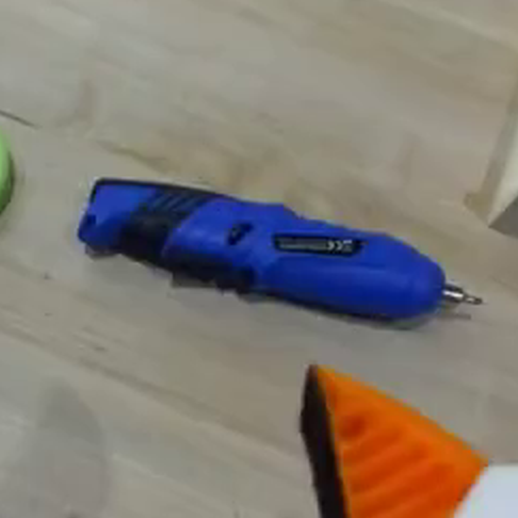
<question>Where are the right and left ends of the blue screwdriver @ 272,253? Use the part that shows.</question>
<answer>480,301 and 84,210</answer>
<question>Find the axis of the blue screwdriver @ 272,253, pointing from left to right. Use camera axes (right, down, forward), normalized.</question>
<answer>(0.97, 0.24, 0.03)</answer>
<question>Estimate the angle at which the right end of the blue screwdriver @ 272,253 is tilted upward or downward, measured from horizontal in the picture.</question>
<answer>Down by 13°</answer>
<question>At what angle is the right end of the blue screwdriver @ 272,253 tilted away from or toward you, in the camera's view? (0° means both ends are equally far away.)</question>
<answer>Away by 3°</answer>
